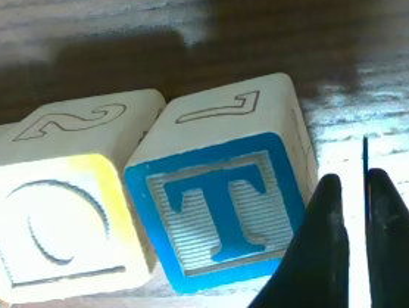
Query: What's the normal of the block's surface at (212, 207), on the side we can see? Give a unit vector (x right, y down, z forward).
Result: x=-0.21, y=0.43, z=-0.88
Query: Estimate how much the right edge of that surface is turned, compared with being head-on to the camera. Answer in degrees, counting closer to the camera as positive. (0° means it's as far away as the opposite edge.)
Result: 12
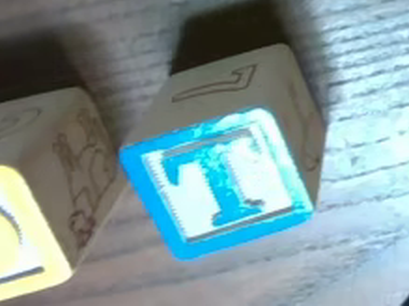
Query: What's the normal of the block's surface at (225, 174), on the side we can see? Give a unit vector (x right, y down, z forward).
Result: x=-0.23, y=0.52, z=-0.83
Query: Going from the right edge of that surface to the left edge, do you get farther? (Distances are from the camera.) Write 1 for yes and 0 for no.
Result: 1
